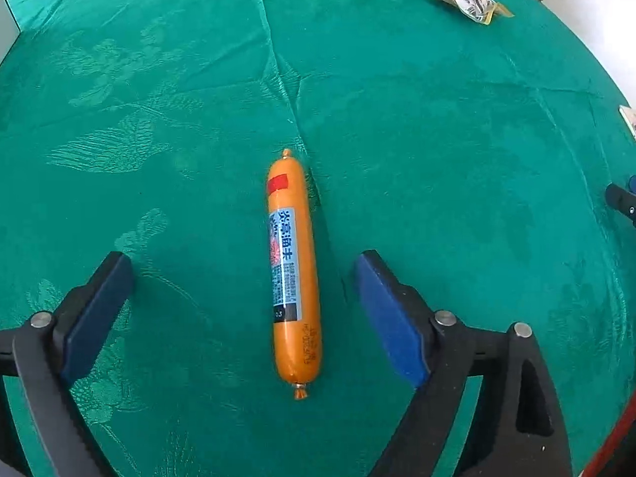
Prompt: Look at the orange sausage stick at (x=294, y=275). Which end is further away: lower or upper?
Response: upper

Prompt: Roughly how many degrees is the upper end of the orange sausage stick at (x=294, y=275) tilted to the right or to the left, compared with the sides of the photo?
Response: 4° left

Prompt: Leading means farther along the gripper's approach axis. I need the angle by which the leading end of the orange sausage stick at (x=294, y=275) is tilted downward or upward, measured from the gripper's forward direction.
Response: 44° up

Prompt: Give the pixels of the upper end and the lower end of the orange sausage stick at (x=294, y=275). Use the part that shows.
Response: (x=281, y=149) and (x=300, y=399)

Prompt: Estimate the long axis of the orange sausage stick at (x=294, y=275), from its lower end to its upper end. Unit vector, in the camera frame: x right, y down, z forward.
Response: x=-0.12, y=-0.95, z=0.29

